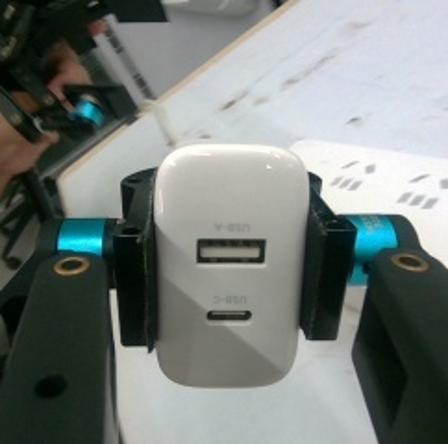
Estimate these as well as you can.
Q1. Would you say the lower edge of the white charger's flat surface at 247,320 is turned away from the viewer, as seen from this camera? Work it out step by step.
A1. Normal (right, down, forward): [0.07, 0.19, -0.98]
Result: yes

